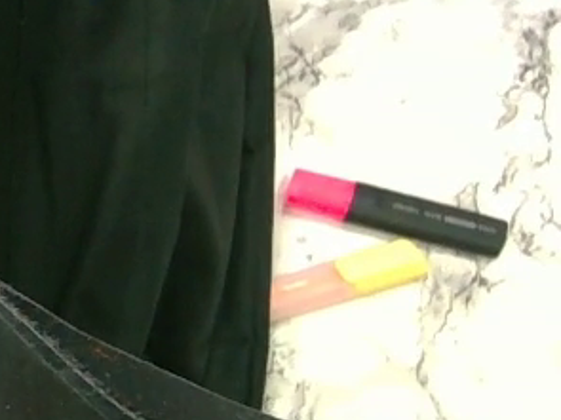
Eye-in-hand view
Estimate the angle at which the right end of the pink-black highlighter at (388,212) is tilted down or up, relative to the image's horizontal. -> 14° down
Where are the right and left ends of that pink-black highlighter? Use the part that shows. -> (506,241) and (286,187)
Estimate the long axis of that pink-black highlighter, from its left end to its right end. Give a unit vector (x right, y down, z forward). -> [0.96, 0.28, 0.00]
